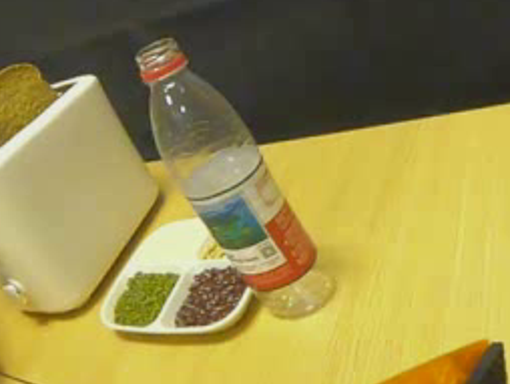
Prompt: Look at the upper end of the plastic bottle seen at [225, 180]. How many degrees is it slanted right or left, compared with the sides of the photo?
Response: left by 31 degrees

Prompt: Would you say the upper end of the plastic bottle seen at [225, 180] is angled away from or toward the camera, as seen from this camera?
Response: toward

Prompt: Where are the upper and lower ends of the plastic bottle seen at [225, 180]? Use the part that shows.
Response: [153, 43] and [315, 310]

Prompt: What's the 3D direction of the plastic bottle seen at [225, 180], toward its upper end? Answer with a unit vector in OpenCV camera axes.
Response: x=-0.47, y=-0.83, z=-0.28

